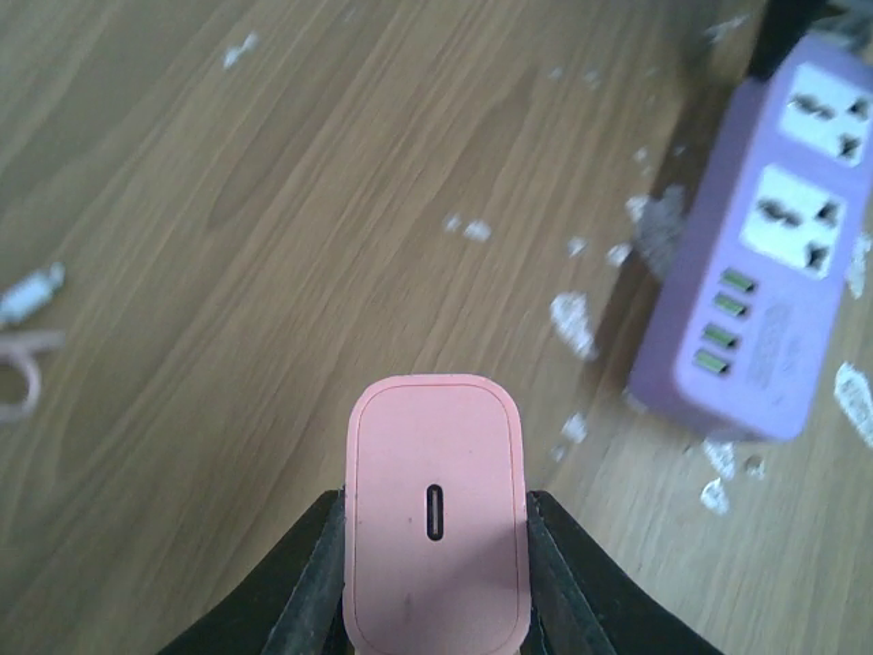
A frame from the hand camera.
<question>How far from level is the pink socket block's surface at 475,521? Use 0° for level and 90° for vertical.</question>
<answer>10 degrees</answer>
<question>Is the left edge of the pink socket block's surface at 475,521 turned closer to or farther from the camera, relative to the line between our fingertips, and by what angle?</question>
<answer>2 degrees farther</answer>
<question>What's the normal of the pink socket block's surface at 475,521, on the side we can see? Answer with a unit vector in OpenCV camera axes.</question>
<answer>x=-0.04, y=-0.33, z=-0.94</answer>
